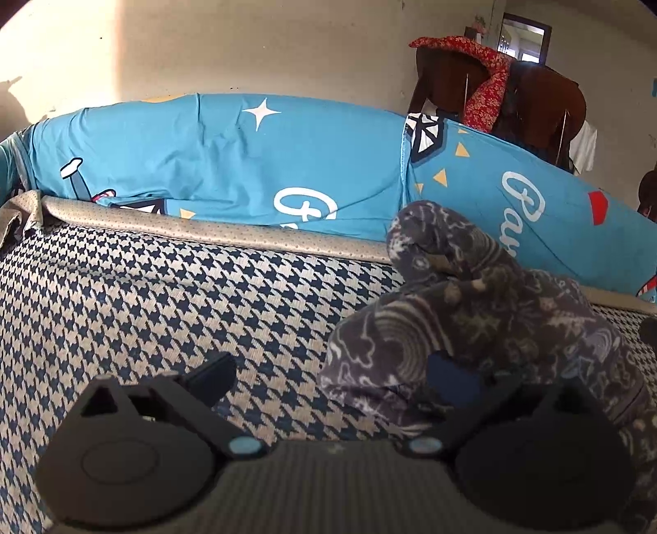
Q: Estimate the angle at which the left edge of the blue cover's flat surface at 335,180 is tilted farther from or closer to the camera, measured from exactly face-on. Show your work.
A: Normal (right, down, forward): [-0.03, 0.30, -0.95]
Result: 1° farther
